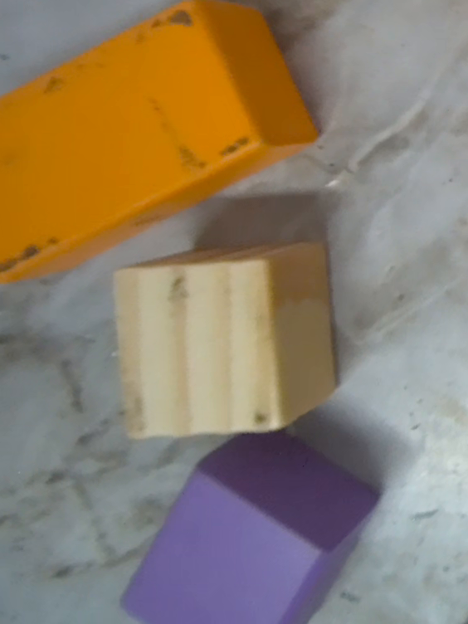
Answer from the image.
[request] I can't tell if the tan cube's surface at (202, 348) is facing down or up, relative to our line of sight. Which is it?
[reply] down
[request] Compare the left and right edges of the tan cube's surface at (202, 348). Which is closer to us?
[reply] the right edge
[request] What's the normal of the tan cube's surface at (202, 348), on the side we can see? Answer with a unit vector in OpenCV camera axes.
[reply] [-0.67, 0.26, -0.69]
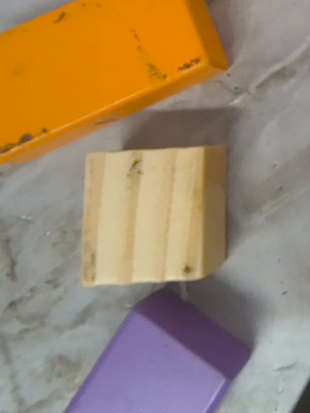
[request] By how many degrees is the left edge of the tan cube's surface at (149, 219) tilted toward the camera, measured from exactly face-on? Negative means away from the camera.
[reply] -29
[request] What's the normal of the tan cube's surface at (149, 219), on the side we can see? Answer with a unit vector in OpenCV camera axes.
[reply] [-0.47, 0.12, -0.87]
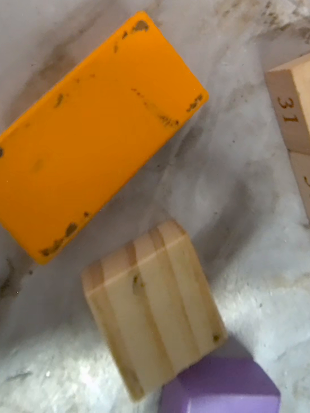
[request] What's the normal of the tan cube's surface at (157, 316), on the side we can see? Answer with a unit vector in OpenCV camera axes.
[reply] [0.25, 0.25, -0.93]
